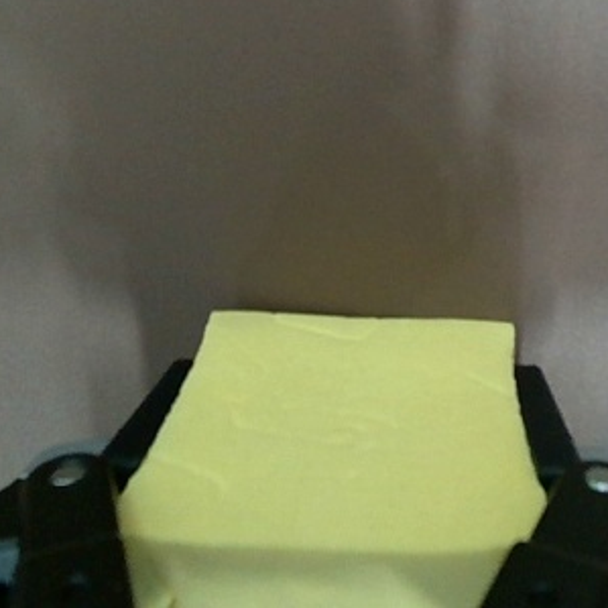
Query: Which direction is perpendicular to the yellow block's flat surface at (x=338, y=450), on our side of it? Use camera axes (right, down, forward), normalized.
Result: [-0.02, -0.85, -0.53]
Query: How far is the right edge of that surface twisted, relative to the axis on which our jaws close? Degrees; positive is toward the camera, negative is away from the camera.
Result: -3
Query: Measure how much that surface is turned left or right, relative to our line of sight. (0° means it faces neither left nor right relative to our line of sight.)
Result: 1° left
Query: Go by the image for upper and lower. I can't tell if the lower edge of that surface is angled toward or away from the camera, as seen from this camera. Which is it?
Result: toward
